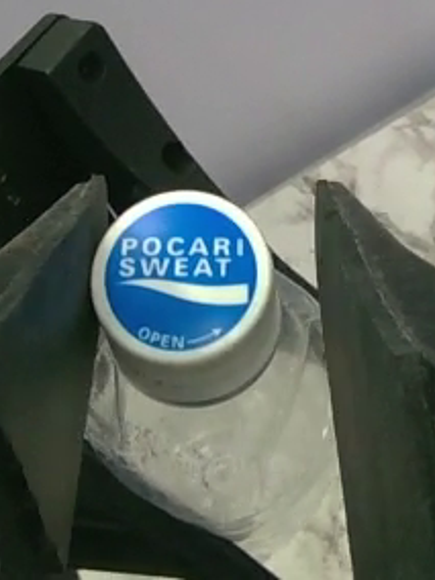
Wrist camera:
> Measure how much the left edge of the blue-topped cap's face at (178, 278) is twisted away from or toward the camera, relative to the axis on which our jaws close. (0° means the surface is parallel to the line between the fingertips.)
0°
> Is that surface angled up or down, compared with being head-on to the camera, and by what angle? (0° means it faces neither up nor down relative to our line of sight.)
18° up
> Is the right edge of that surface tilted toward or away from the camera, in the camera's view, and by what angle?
6° toward the camera
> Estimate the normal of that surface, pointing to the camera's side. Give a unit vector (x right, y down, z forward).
[-0.05, -0.29, -0.96]
